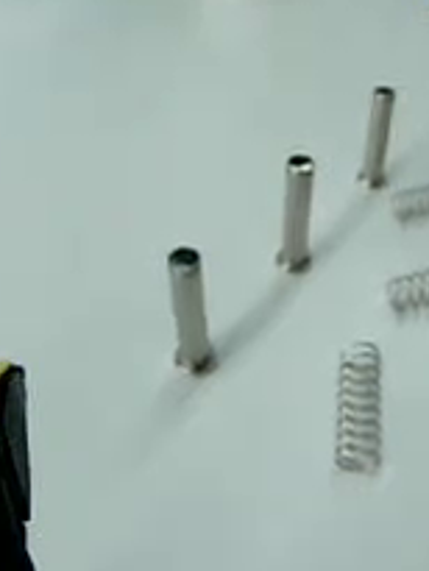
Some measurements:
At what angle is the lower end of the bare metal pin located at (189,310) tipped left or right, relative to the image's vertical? right by 8 degrees
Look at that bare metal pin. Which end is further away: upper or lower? lower
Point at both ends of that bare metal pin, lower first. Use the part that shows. (198,372) and (181,248)
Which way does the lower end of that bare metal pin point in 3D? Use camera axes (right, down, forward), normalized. (0.05, 0.70, 0.72)
